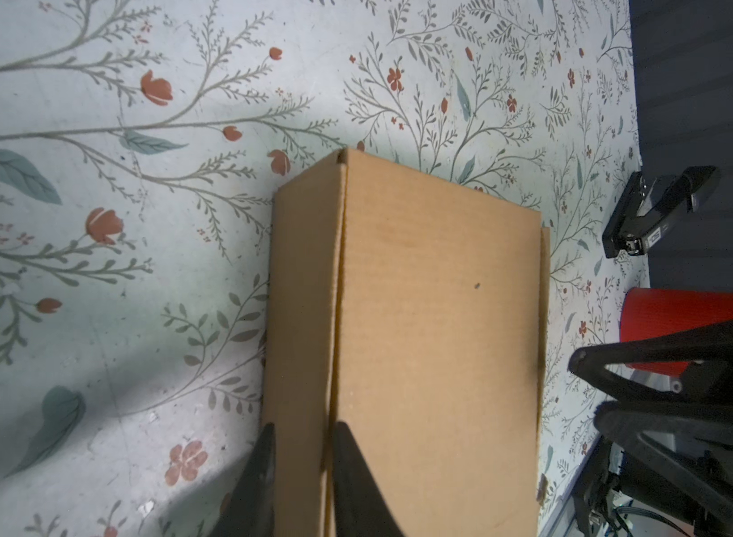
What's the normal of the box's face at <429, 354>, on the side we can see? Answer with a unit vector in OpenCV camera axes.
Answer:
[0.66, 0.00, -0.75]
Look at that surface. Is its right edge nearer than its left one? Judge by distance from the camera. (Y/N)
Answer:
N
